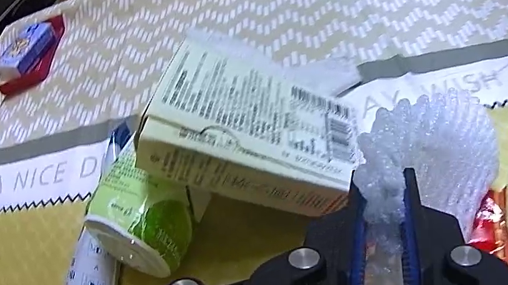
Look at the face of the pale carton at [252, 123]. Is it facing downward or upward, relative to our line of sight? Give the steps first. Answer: Normal (right, down, forward): (0.33, -0.65, -0.69)
Result: upward
